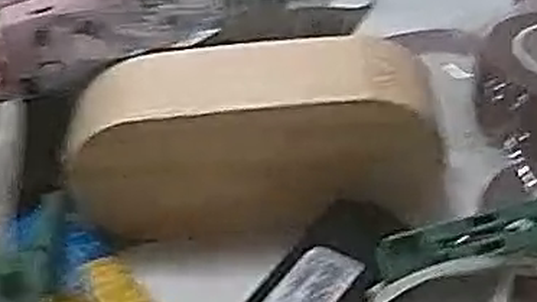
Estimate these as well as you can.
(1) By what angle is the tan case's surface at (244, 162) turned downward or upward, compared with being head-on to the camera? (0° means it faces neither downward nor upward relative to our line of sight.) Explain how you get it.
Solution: Normal (right, down, forward): (0.02, 0.57, -0.82)
Result: 35 deg downward
